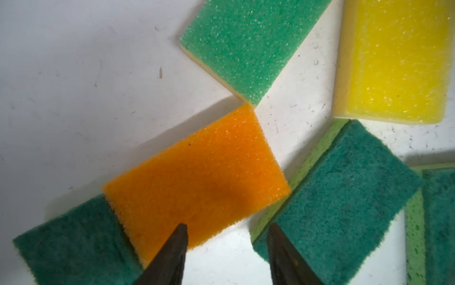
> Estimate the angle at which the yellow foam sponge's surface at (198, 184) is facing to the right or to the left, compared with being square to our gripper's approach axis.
1 deg to the right
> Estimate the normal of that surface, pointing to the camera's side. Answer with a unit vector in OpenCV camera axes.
x=0.03, y=0.05, z=-1.00
